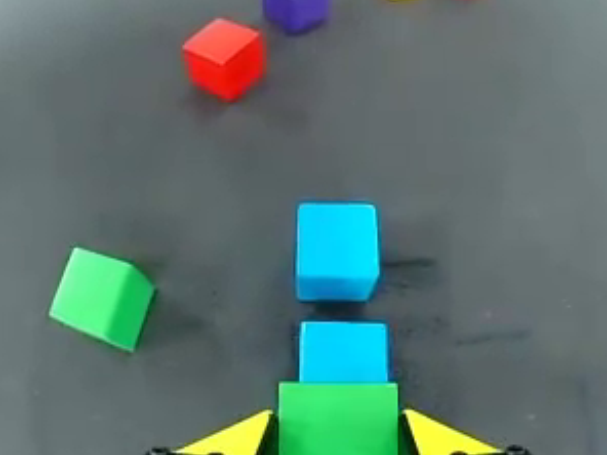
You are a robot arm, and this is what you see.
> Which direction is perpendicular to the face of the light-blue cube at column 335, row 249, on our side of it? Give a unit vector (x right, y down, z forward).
[-0.02, -0.42, -0.91]
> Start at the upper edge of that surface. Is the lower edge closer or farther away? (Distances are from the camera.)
closer
